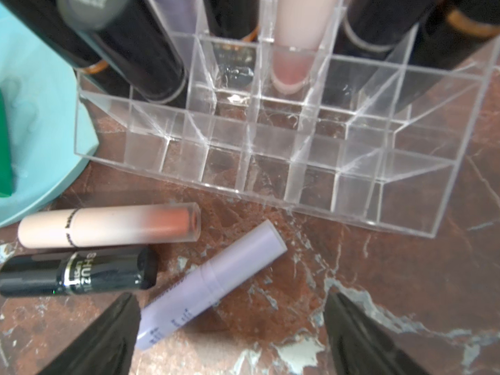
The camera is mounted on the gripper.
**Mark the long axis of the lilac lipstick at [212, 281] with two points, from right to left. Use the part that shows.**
[278, 233] and [132, 339]

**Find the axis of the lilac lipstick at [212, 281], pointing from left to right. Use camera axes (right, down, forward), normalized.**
[0.83, -0.55, 0.09]

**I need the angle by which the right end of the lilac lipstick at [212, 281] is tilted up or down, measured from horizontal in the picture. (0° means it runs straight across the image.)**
36 deg up.

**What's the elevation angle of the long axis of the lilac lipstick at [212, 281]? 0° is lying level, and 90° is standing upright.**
3 deg.

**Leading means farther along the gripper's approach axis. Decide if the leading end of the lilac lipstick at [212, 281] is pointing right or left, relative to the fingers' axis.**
Right.

